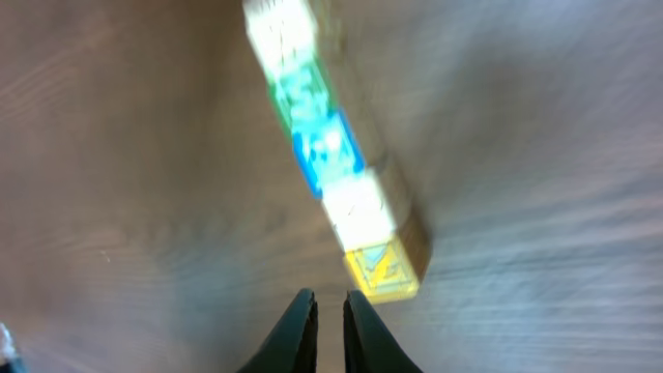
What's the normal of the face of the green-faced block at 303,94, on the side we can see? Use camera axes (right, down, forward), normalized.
(-0.41, 0.26, -0.88)
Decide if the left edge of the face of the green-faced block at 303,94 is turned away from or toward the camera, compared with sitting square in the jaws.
Away.
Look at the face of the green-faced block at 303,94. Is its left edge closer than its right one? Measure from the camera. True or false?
False.
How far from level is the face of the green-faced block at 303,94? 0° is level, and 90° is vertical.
3°.
